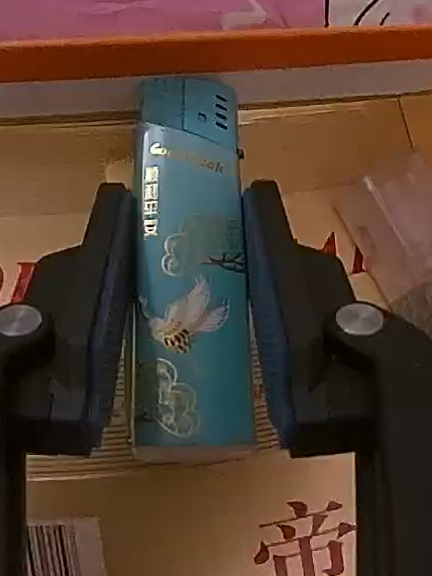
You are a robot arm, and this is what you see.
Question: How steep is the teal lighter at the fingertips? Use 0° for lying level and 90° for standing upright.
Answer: 4°

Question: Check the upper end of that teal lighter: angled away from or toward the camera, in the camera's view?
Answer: away

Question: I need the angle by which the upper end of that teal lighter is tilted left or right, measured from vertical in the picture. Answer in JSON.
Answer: {"direction": "none", "degrees": 0}

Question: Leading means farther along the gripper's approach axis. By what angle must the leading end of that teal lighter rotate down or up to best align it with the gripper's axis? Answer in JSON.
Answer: {"turn": "down", "degrees": 39}

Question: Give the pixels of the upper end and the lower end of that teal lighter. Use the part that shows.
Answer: x=188, y=78 and x=189, y=457

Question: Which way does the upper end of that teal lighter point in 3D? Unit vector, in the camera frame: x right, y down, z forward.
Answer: [-0.02, -0.97, 0.23]

